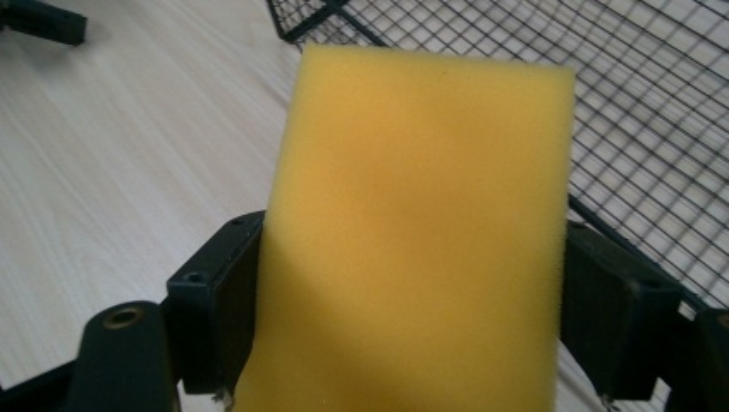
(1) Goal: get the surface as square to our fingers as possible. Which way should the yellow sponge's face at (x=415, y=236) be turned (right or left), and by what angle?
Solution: turn it 5° right
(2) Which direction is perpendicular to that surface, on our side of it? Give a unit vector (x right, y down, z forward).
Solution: x=-0.06, y=-0.12, z=-0.99
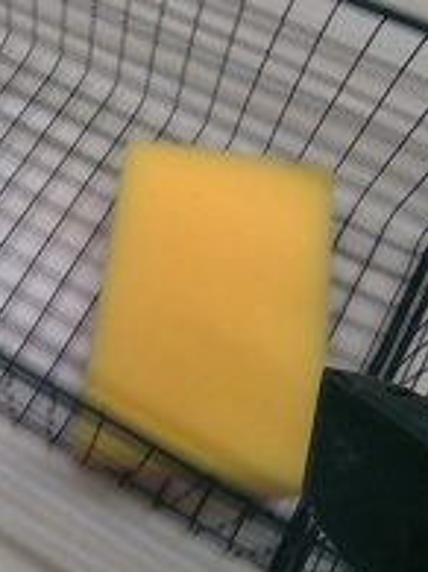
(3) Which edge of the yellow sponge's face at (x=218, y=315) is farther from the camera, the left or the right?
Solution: right
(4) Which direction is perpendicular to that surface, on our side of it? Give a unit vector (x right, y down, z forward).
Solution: x=0.25, y=-0.42, z=-0.87
